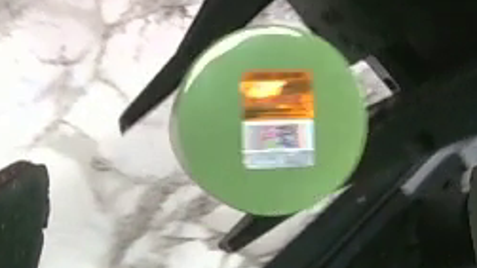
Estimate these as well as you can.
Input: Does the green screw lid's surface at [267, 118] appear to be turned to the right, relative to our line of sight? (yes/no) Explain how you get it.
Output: Normal (right, down, forward): [0.11, 0.02, -0.99]
Result: Yes.
